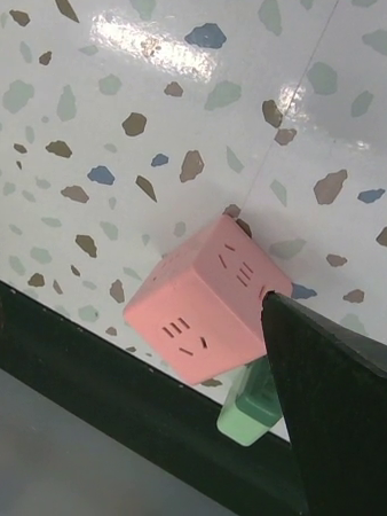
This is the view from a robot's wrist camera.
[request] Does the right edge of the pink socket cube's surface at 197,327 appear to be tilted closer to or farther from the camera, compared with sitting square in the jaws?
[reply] closer
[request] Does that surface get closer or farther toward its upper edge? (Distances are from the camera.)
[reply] closer
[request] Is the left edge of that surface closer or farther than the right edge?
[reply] farther
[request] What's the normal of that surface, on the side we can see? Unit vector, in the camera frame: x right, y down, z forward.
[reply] x=-0.33, y=0.51, z=-0.79
